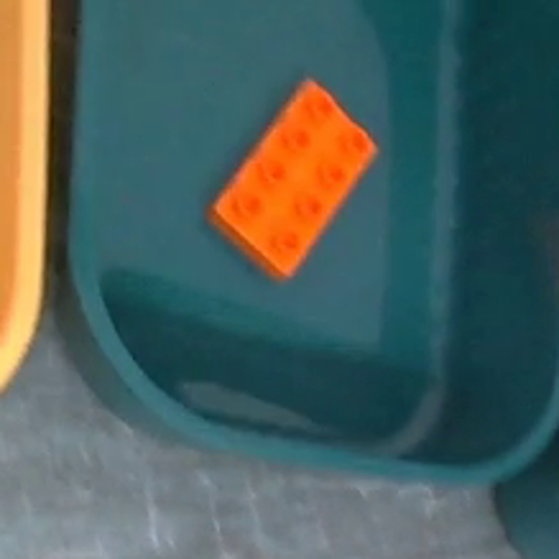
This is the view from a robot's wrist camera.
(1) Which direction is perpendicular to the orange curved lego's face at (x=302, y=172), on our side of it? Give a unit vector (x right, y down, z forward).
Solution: (0.41, -0.26, -0.87)
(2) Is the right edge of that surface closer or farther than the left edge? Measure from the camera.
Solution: farther
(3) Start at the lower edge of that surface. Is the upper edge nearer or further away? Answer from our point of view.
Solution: further away
